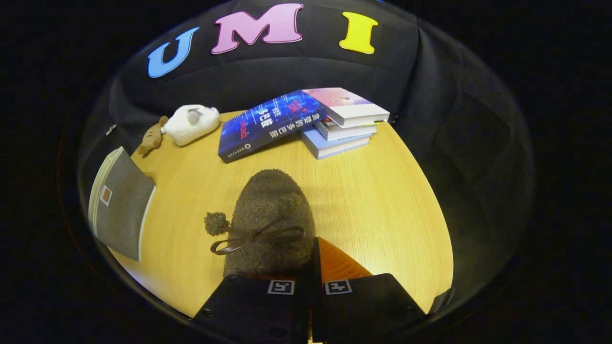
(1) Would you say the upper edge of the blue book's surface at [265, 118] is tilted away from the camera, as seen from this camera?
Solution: Yep
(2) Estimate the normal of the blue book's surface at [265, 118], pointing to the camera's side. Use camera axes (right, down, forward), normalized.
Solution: (-0.25, -0.53, -0.81)
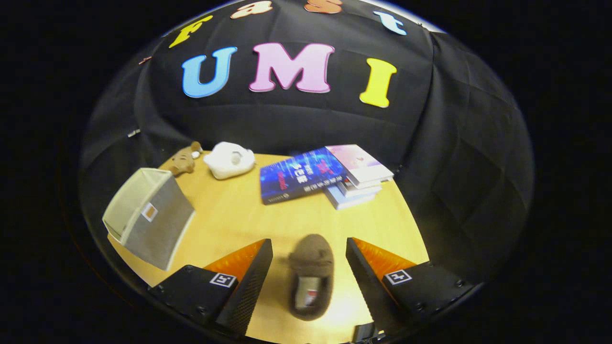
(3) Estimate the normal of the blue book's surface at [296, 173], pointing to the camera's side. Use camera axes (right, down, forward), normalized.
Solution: (-0.21, -0.74, -0.64)
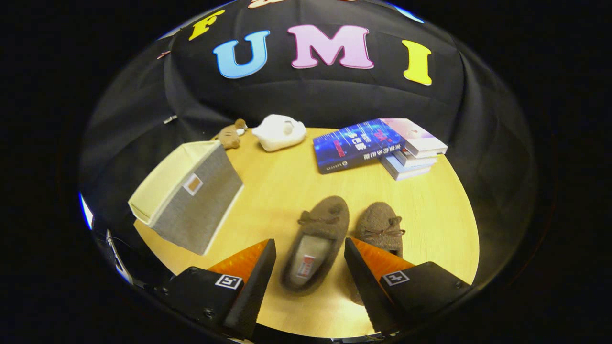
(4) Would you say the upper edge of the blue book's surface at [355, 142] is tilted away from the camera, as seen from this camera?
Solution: Yep
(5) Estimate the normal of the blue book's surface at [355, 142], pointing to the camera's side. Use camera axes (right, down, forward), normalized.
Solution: (-0.38, -0.65, -0.65)
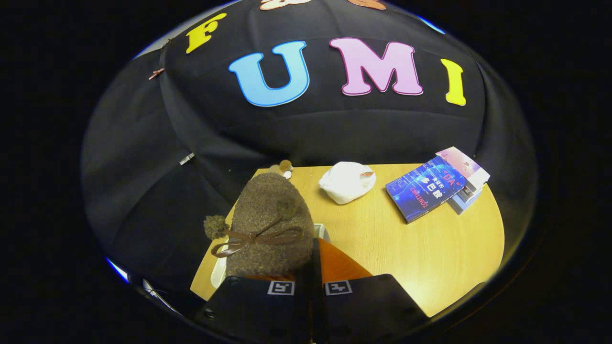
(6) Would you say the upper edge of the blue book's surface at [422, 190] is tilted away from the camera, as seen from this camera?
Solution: Yep
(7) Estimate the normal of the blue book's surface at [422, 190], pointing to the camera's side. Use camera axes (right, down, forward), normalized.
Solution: (-0.50, -0.64, -0.58)
